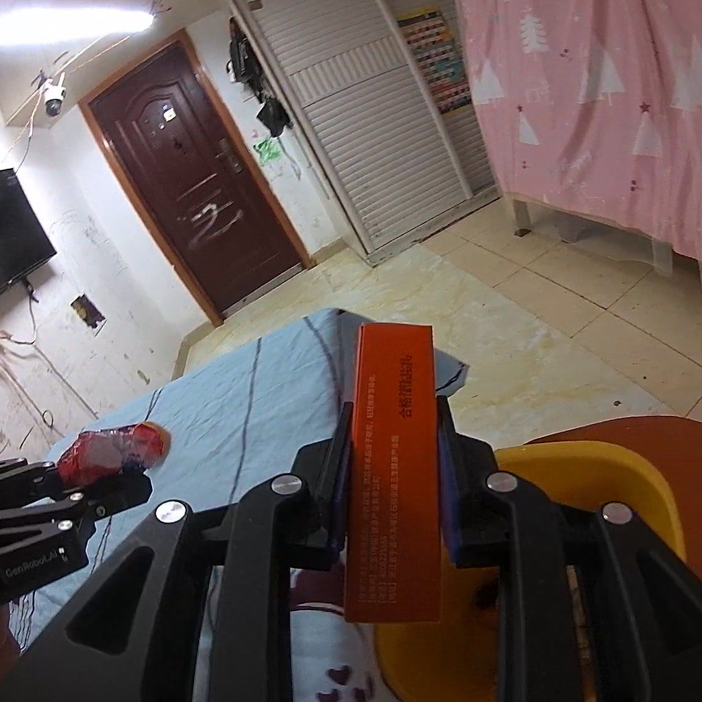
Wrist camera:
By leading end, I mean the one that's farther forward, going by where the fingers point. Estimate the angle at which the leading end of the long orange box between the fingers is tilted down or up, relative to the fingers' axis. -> 39 deg up
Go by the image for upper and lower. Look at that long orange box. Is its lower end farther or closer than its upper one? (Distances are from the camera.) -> Closer
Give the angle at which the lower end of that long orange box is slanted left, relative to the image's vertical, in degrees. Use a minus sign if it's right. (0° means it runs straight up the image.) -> 2
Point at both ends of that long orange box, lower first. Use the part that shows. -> (388,624) and (397,323)
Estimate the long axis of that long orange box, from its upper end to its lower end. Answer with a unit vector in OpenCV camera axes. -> [-0.09, 0.85, -0.51]
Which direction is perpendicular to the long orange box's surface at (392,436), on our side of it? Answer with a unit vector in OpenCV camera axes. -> [-0.02, -0.53, -0.84]
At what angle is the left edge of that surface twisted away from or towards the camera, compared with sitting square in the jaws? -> 4 deg towards
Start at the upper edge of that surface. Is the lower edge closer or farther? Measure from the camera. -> Closer
